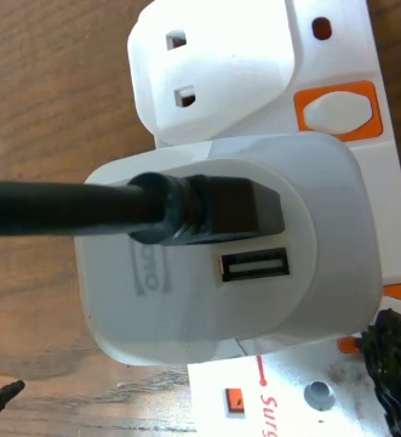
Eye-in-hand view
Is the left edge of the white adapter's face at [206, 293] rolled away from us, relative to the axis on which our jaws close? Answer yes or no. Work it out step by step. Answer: Normal (right, down, forward): [-0.30, 0.03, -0.95]
Line between the fingertips: [0.99, 0.01, 0.10]
Result: Yes.
